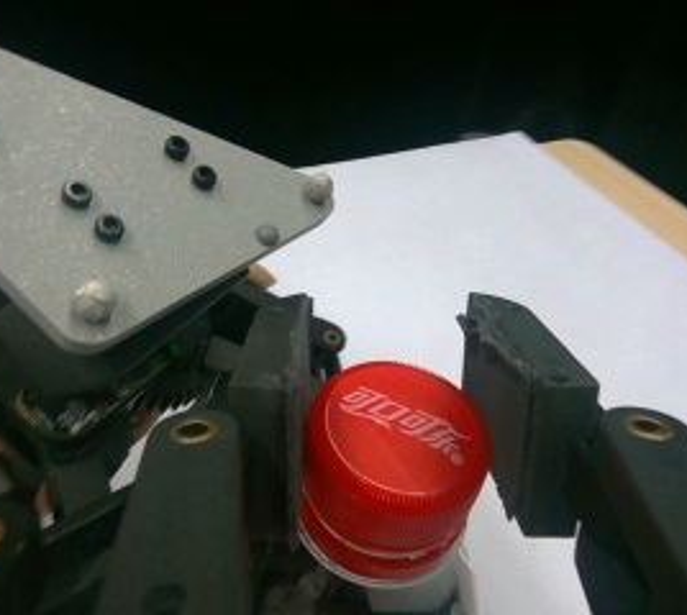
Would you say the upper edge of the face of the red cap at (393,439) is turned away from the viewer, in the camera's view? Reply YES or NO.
YES
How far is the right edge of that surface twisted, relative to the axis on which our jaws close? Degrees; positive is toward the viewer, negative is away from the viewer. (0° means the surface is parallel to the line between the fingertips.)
-6
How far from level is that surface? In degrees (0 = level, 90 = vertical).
5°.
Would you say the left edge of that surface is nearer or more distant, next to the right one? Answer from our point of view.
Nearer.
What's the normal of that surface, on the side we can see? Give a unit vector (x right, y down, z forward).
(0.11, -0.76, -0.64)
